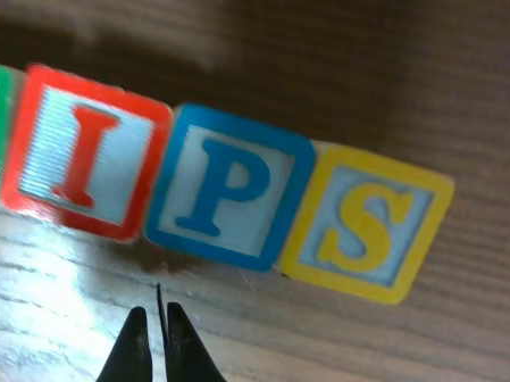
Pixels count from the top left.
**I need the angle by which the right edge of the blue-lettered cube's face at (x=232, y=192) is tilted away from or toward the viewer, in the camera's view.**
away from the viewer by 12°

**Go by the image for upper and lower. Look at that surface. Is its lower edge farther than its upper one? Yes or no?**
yes

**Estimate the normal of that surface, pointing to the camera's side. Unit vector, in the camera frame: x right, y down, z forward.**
x=0.26, y=0.20, z=-0.94

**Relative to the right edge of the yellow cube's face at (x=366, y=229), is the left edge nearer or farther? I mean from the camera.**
nearer

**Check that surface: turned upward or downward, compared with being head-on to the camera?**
downward

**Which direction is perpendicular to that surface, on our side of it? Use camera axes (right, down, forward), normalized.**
x=0.26, y=0.19, z=-0.95

